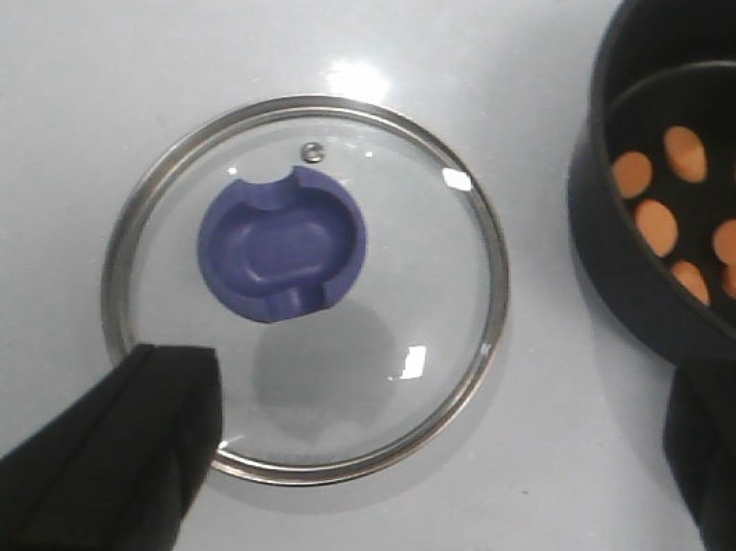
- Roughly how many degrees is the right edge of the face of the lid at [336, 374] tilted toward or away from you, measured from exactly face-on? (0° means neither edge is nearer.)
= 8 degrees toward me
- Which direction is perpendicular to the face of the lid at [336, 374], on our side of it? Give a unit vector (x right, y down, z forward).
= [-0.09, -0.23, -0.97]
